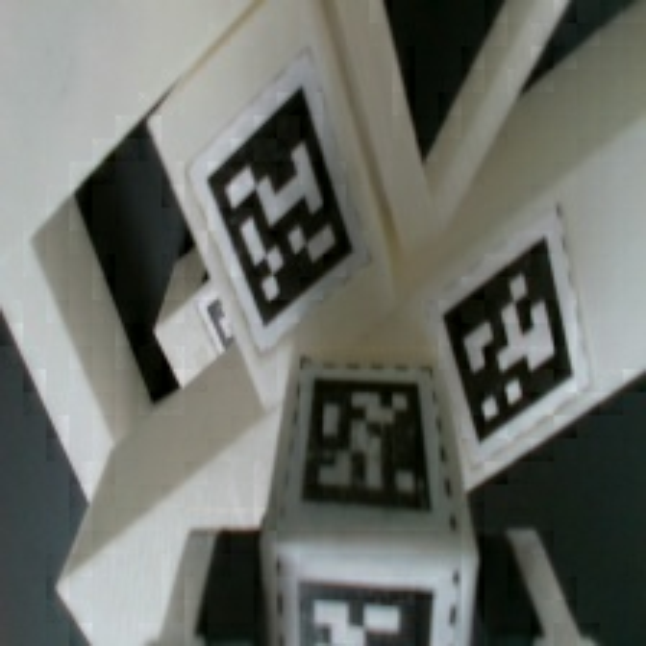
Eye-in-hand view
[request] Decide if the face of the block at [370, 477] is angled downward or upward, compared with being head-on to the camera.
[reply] Up.
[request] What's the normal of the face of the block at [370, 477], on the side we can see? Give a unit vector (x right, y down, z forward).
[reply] [0.01, -0.83, -0.55]
